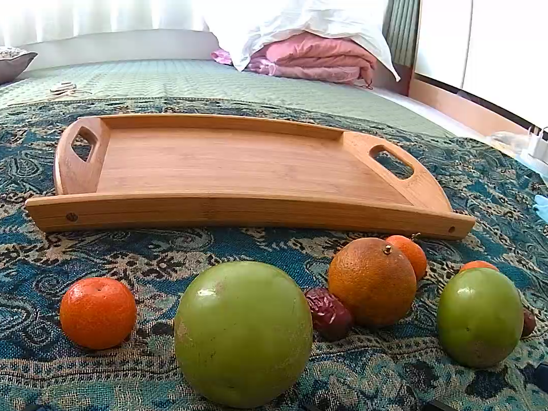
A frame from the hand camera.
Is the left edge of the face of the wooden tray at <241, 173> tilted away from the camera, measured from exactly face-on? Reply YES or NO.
NO

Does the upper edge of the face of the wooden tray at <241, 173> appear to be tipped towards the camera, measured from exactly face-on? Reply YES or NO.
NO

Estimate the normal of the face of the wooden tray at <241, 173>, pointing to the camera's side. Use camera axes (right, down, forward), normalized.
[0.17, -0.90, -0.40]

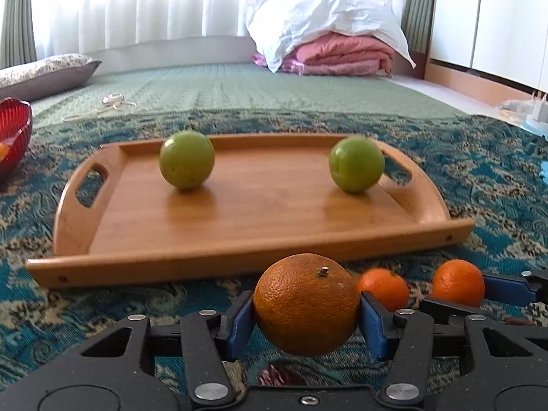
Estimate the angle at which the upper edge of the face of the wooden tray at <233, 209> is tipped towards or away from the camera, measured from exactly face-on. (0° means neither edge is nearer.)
59° away from the camera.

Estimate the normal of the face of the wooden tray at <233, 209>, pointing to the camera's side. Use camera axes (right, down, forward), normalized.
[0.04, -0.86, -0.51]

